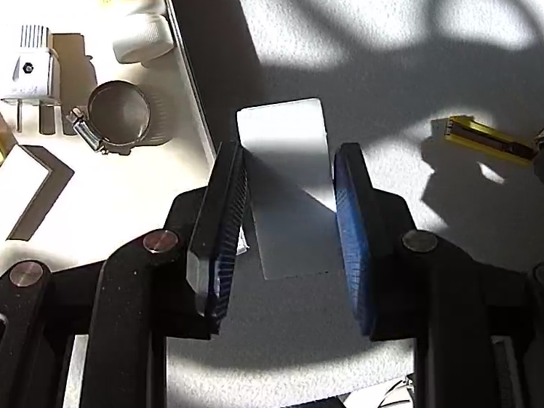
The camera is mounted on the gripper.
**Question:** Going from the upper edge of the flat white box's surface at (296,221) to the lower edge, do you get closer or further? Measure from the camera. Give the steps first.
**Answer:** Normal (right, down, forward): (0.00, 0.33, -0.95)
Result: further

